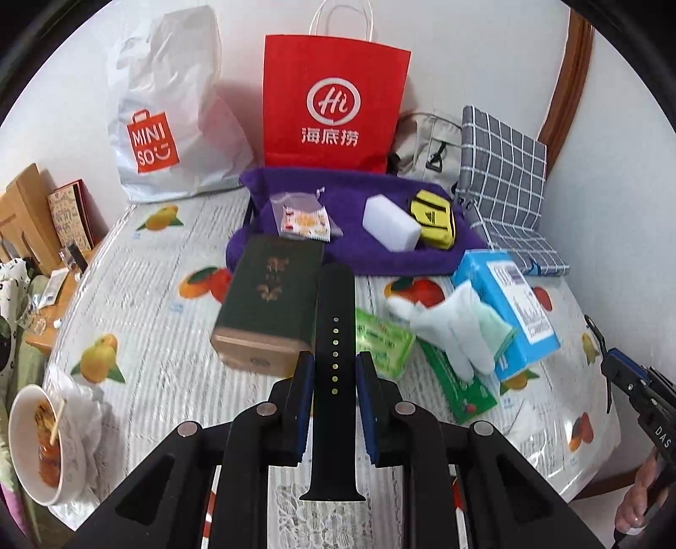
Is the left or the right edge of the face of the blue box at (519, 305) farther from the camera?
The right edge.
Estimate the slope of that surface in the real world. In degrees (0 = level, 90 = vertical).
2°.
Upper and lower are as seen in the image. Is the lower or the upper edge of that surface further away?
The upper edge.
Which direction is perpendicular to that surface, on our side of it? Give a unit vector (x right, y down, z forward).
x=0.13, y=-0.64, z=-0.76
